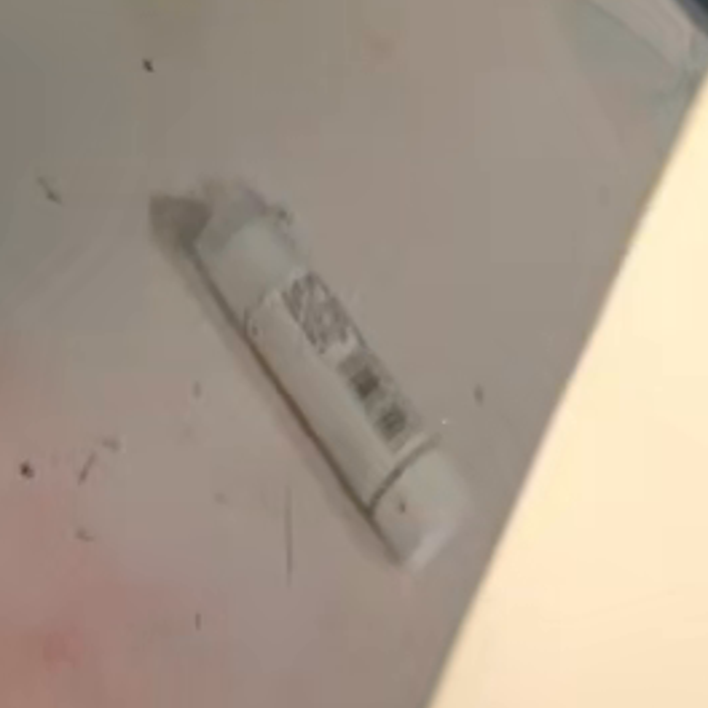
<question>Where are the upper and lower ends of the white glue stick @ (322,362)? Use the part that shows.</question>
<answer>(208,193) and (445,543)</answer>
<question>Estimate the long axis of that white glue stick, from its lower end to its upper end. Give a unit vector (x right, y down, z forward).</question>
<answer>(-0.62, -0.74, 0.27)</answer>
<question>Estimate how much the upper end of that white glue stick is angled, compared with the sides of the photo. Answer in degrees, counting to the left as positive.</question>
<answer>34</answer>
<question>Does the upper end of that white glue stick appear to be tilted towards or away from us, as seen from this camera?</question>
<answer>Away from us</answer>
